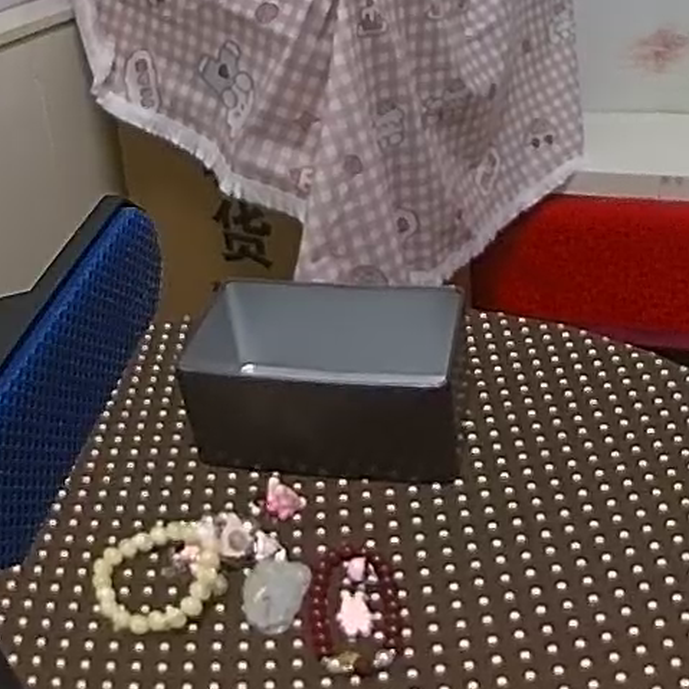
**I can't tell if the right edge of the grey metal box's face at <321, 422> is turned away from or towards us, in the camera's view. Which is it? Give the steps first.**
Normal (right, down, forward): (-0.20, 0.58, -0.79)
Result: towards us

